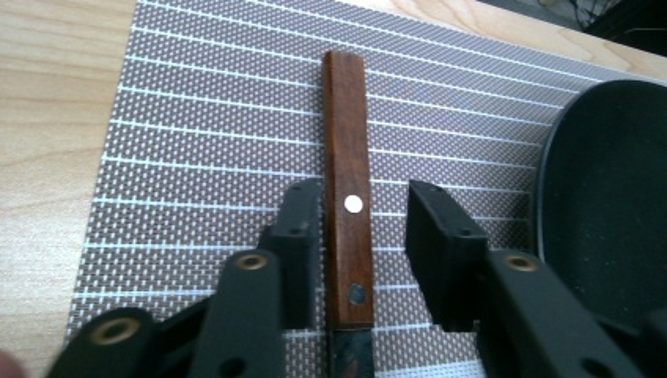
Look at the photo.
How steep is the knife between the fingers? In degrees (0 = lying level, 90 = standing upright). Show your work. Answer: Ends: lower [350, 377]; upper [344, 52]
Axis, upper to lower (right, down, forward): x=0.00, y=0.93, z=-0.36
Up: x=0.32, y=-0.35, z=-0.88
Result: 1°
